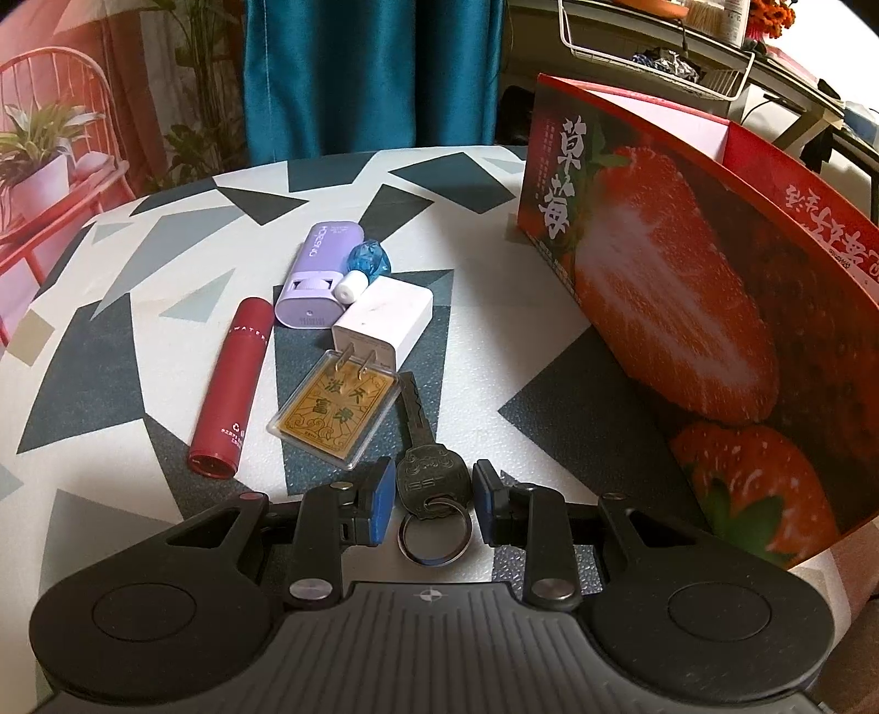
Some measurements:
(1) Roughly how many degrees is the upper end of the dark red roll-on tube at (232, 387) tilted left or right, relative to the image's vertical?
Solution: Right by 16°
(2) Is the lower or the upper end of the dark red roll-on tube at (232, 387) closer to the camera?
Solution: The lower end
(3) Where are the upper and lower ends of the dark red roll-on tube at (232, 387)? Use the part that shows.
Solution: (261, 298) and (209, 477)
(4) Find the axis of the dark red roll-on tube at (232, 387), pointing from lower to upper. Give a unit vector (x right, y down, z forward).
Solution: (-0.04, -0.77, 0.64)
